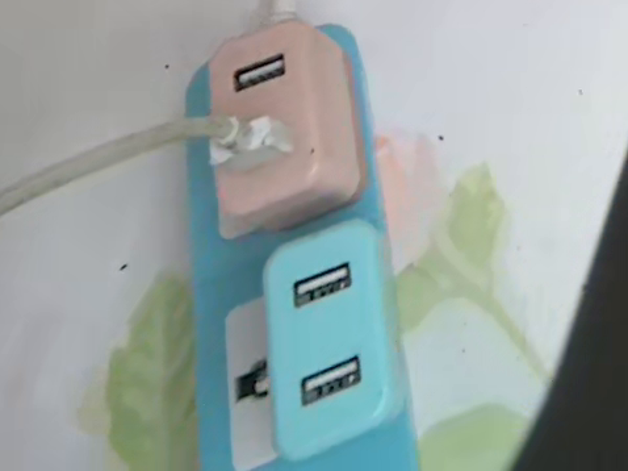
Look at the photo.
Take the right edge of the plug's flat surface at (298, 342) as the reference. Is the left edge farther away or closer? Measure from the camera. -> Farther away
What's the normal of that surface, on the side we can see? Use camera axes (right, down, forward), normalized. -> (-0.15, -0.08, -0.98)
